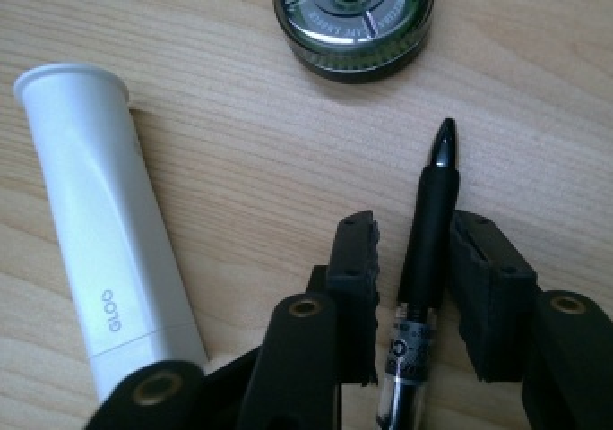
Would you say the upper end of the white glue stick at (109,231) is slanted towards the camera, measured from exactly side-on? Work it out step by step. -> Ends: upper (61,63); lower (153,384)
Axis, lower to upper (right, down, forward): (-0.34, -0.92, 0.22)
Result: No
